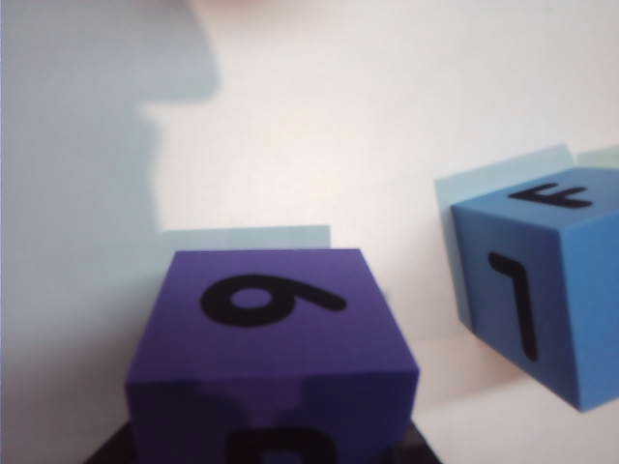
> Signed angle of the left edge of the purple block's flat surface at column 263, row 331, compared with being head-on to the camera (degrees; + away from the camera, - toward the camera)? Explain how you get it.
Normal (right, down, forward): x=0.05, y=-0.93, z=-0.37
Result: 0
